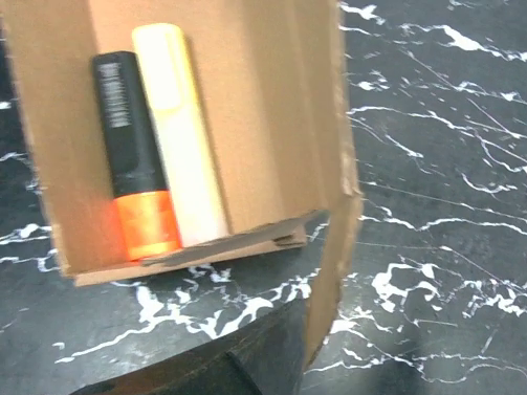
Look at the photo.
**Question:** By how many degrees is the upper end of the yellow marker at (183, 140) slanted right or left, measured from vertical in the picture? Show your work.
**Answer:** Ends: upper (155, 24); lower (206, 242)
Result: 13° left

